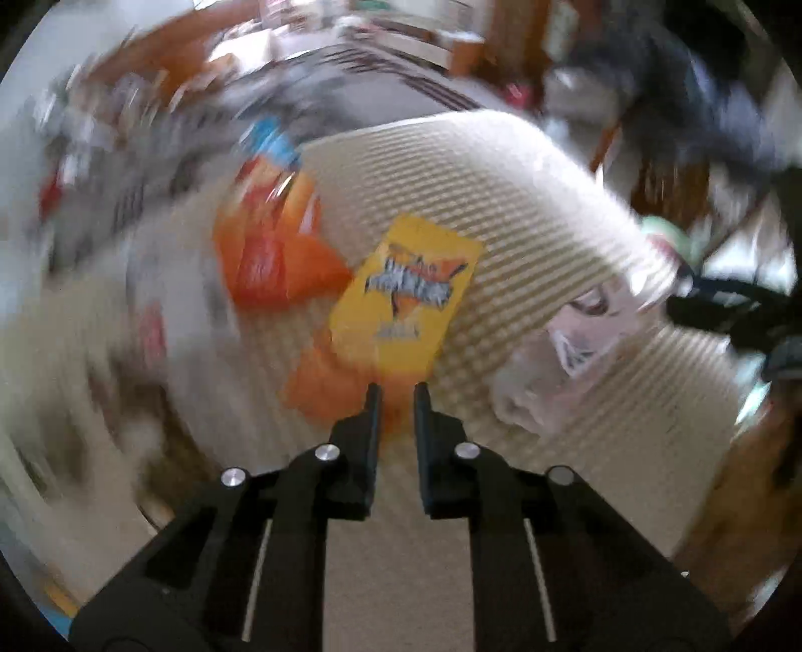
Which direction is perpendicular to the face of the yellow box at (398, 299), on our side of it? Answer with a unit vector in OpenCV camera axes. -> (0.08, -0.39, -0.92)
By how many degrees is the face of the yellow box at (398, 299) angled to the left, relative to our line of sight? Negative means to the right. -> -5
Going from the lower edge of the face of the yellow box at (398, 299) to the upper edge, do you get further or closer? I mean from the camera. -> further
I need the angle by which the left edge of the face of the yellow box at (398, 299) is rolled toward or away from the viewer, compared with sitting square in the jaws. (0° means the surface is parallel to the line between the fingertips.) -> 4 degrees toward
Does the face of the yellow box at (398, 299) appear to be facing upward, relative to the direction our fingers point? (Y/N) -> Y
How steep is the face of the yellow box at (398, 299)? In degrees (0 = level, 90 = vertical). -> 2 degrees
